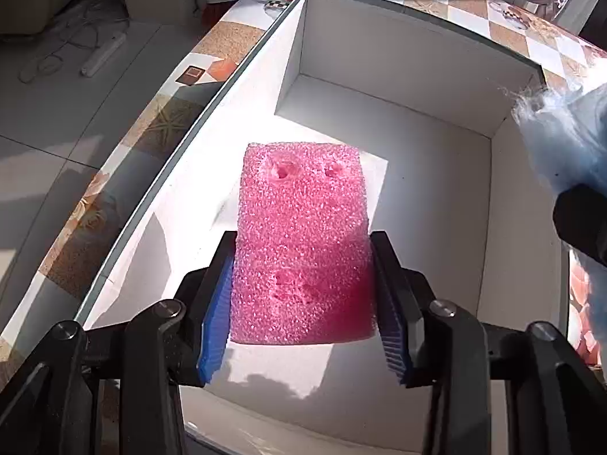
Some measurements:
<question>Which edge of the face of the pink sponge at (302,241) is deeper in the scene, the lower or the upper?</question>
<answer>The upper edge.</answer>
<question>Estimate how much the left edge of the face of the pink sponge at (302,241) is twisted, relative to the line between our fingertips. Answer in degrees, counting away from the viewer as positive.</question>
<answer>-4</answer>
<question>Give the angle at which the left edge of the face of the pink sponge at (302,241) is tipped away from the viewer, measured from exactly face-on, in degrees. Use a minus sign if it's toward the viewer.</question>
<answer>-5</answer>
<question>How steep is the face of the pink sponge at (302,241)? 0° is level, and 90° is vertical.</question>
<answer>2 degrees.</answer>
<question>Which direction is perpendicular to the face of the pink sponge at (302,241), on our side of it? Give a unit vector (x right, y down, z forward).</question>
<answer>[0.08, -0.36, -0.93]</answer>
